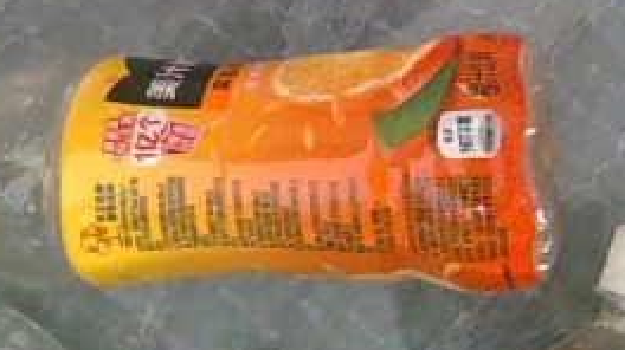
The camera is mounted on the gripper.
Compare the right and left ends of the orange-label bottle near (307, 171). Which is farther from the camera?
Left.

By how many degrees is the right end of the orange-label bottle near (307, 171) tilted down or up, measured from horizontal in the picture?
Up by 2°.

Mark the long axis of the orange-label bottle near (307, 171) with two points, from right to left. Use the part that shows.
(549, 164) and (59, 178)

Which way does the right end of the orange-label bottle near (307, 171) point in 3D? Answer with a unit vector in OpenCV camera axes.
[0.95, -0.02, -0.30]

